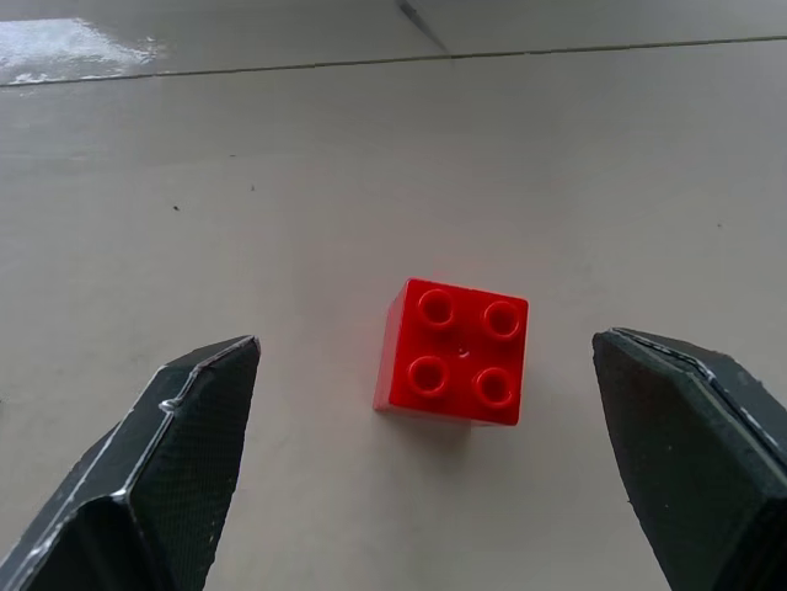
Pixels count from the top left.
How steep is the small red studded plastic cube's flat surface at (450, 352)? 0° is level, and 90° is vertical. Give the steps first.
Normal (right, down, forward): [0.07, -0.22, -0.97]
Up: [0.13, -0.28, -0.95]
Result: 5°.
